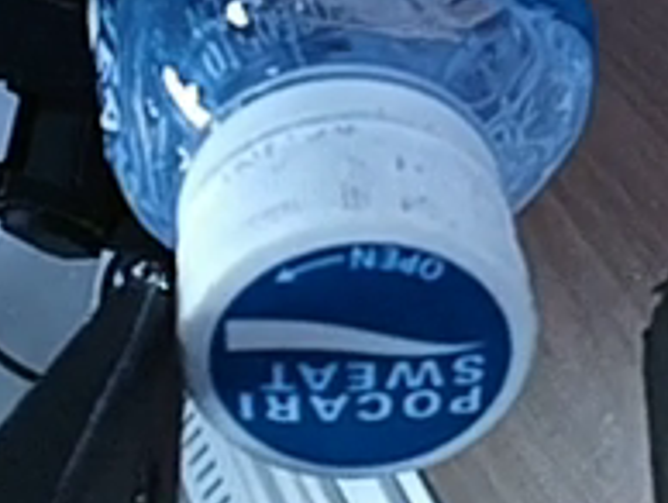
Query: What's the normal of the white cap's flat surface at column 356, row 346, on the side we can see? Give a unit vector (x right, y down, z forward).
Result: (0.06, 0.54, -0.84)
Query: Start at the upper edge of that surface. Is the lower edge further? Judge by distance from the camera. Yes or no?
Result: yes
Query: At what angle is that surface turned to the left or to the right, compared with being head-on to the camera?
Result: 6 degrees right
